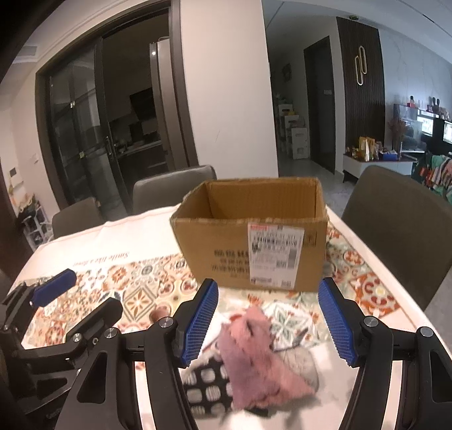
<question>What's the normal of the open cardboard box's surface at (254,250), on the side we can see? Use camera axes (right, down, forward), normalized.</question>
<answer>[-0.30, 0.54, -0.78]</answer>
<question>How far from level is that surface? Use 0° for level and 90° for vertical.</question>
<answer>89°.</answer>
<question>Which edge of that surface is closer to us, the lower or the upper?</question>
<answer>The upper edge.</answer>
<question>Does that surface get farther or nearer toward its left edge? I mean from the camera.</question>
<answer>Farther.</answer>
